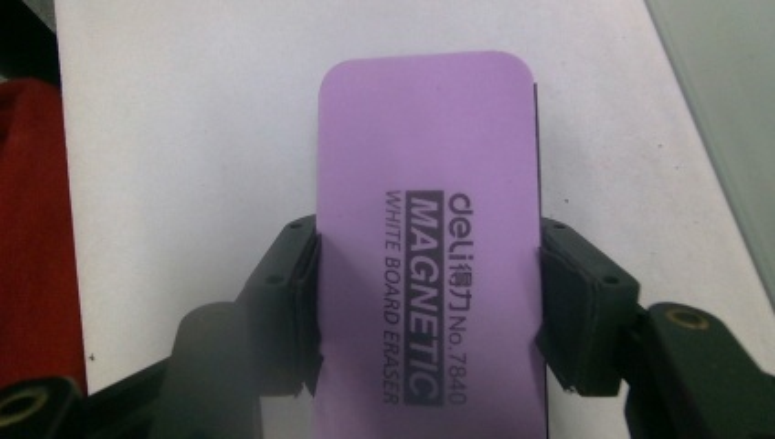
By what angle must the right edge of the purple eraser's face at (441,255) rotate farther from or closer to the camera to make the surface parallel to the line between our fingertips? turn it 7 deg farther from the camera
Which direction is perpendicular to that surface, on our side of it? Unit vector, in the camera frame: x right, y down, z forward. [-0.12, -0.12, -0.99]
